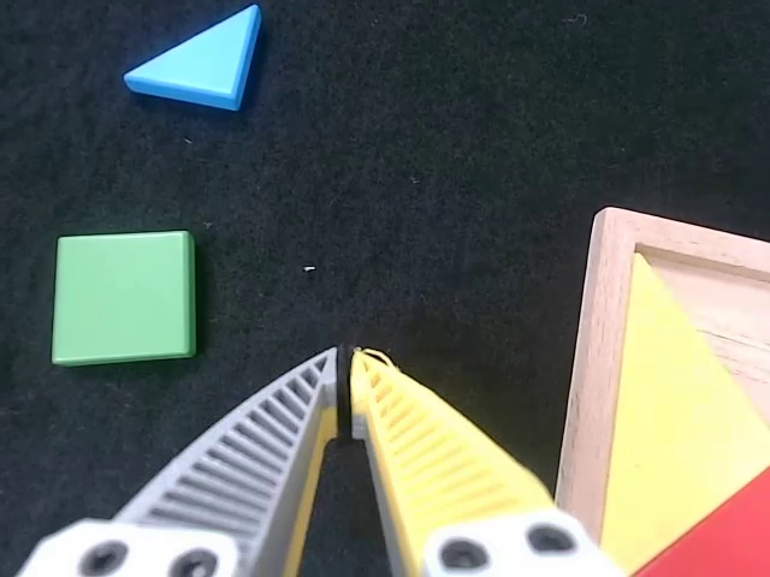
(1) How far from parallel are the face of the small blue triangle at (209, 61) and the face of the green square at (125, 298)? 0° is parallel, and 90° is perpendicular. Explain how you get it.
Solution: Normal (right, down, forward): (0.09, -0.26, -0.96)
Other normal: (0.08, -0.22, -0.97)
Result: 3°.
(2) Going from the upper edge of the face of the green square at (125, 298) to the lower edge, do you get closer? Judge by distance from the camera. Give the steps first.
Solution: Normal (right, down, forward): (0.08, -0.22, -0.97)
Result: Yes.
